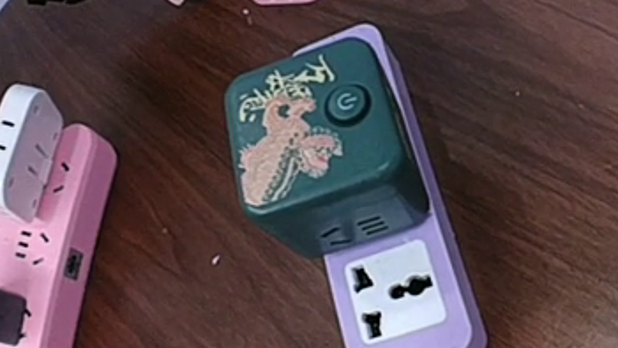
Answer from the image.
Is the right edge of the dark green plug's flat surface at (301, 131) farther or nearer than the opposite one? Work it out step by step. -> Normal (right, down, forward): [-0.32, -0.35, -0.88]
Result: Nearer.
